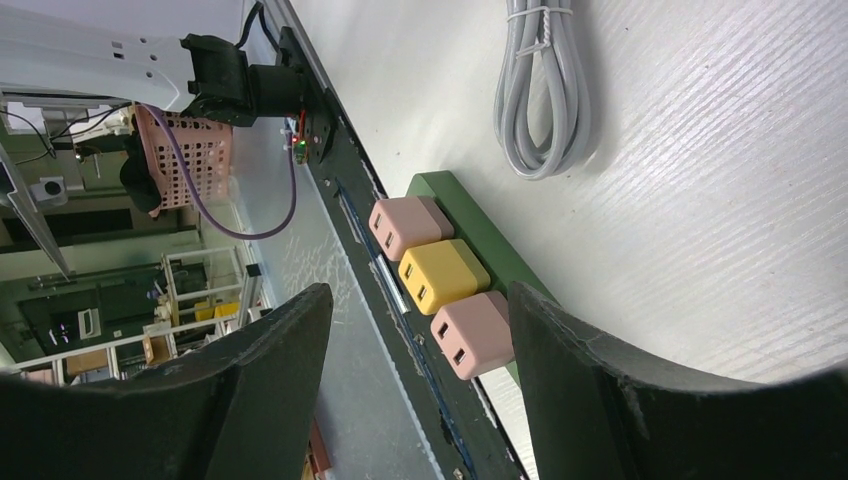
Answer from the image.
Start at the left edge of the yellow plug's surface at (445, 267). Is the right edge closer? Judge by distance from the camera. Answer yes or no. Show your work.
Normal (right, down, forward): (0.29, -0.66, -0.69)
Result: No.
